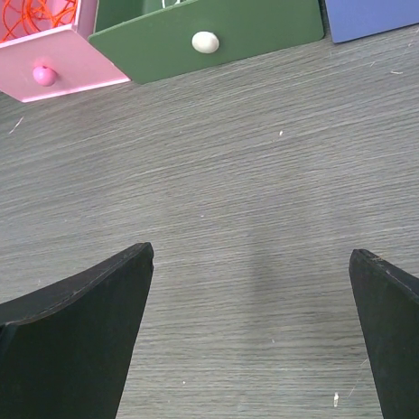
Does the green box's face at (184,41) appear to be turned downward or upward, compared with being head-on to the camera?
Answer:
down
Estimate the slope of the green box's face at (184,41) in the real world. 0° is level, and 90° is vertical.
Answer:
90°
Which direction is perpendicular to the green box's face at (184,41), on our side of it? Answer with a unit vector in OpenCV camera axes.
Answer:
(-0.01, 0.97, -0.25)
